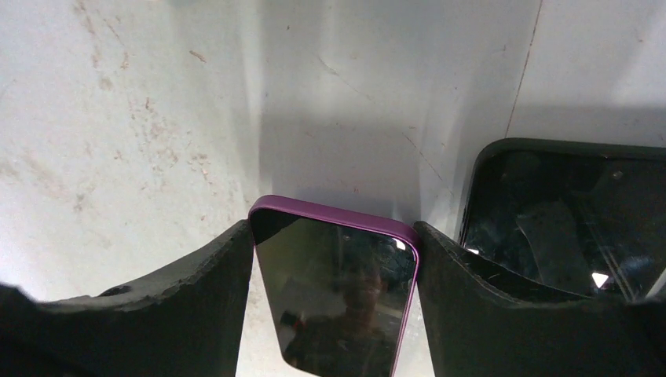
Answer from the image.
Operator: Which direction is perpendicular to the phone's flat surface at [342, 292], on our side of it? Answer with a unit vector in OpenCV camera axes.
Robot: (-0.21, 0.55, -0.81)
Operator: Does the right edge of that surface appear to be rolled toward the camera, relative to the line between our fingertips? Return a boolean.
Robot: true
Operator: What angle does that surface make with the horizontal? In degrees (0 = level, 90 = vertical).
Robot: 3 degrees
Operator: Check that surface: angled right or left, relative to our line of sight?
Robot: left
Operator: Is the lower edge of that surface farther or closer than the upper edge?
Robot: farther
